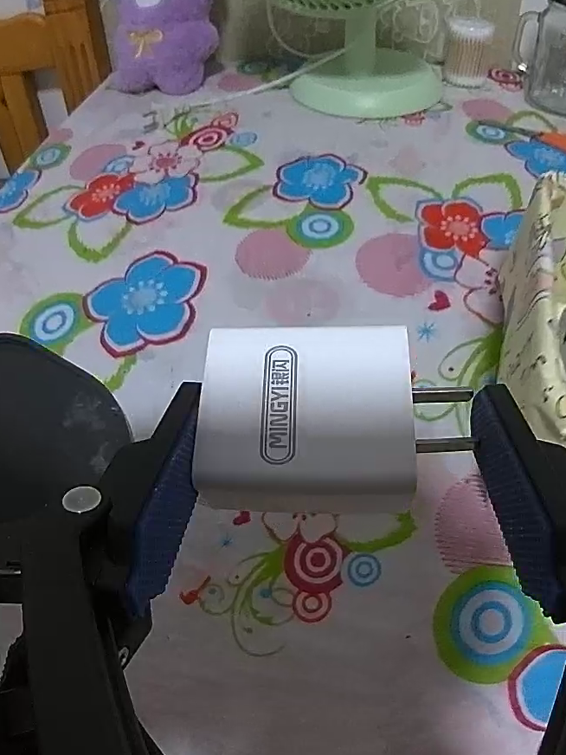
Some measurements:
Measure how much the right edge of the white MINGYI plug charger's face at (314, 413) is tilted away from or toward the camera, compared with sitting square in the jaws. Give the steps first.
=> Normal (right, down, forward): (-0.12, -0.41, -0.90)
Line between the fingertips: (0.99, 0.01, -0.11)
Result: toward the camera by 2 deg
